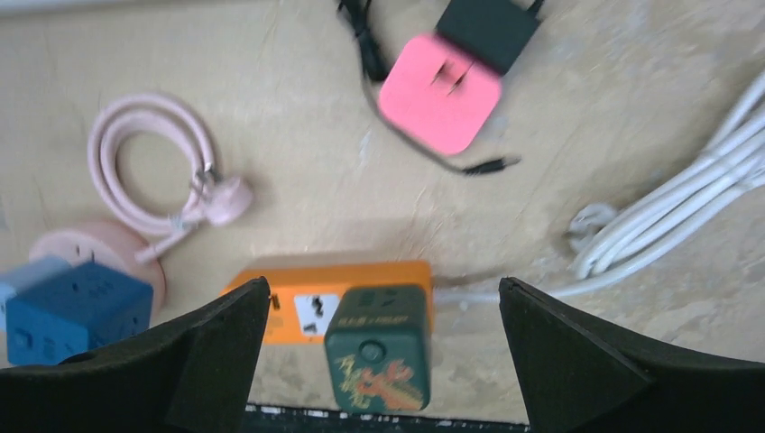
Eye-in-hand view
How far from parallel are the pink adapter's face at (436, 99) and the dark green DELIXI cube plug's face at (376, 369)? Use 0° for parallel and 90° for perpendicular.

2 deg

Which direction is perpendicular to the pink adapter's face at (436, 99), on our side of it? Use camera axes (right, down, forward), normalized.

(-0.16, 0.30, -0.94)

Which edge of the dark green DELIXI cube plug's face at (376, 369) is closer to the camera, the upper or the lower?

upper

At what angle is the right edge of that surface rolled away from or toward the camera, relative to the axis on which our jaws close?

7 deg toward

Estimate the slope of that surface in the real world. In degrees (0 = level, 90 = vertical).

2 deg

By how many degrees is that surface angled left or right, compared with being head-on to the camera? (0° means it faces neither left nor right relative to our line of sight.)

11 deg left

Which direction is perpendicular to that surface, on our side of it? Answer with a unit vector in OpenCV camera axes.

(-0.14, 0.28, -0.95)

